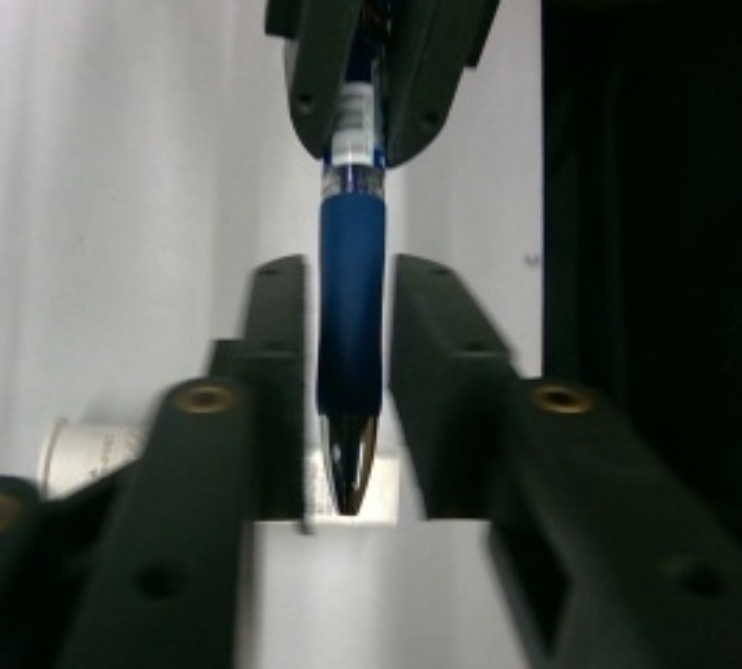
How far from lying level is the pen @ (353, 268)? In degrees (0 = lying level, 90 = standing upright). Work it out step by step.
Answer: Ends: lower (348, 514); upper (359, 1)
Axis, upper to lower (right, down, forward): [-0.02, 0.99, -0.14]
Up: [0.21, -0.12, -0.97]
Result: 1 degree
